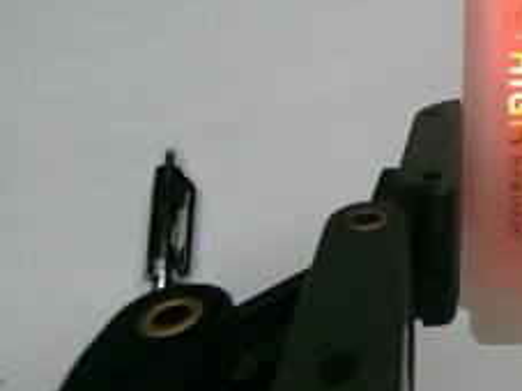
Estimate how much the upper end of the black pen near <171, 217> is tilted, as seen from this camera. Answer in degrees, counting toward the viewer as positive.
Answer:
-31
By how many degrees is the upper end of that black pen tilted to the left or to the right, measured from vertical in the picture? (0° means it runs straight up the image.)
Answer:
Right by 1°
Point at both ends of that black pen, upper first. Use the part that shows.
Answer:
<172, 148> and <169, 287>
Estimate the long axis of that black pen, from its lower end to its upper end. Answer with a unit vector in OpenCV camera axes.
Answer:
x=-0.08, y=-0.84, z=0.53
